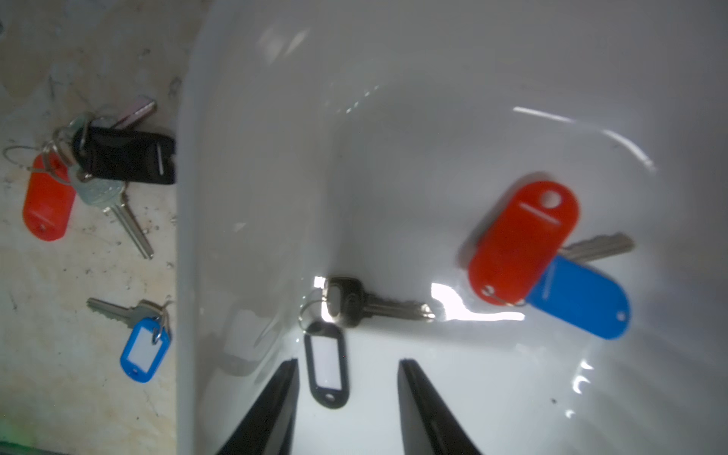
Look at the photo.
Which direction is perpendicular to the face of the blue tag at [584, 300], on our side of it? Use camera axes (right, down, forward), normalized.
(-0.05, 0.09, -0.99)

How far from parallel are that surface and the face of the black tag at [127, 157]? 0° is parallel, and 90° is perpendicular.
13 deg.

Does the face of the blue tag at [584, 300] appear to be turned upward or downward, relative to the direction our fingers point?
Up.

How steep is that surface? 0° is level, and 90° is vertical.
10 deg.

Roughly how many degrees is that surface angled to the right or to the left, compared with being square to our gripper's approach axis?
5 deg left.

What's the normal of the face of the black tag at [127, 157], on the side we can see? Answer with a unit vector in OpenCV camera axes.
(0.08, 0.28, -0.96)

